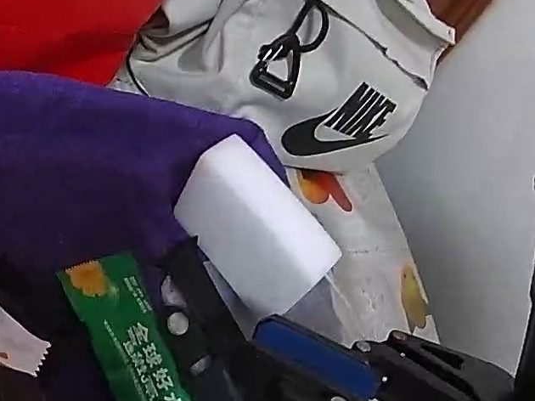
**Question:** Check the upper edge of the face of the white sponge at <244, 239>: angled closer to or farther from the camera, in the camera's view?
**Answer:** Closer.

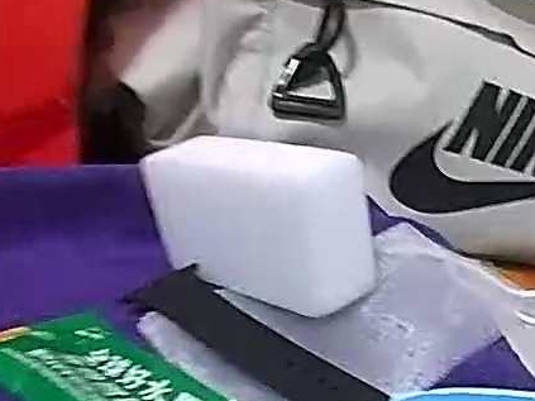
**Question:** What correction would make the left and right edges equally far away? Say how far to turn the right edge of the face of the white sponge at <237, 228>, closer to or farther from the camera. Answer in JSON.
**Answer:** {"turn": "farther", "degrees": 48}

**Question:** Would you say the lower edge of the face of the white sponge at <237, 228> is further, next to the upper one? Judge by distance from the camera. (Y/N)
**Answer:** Y

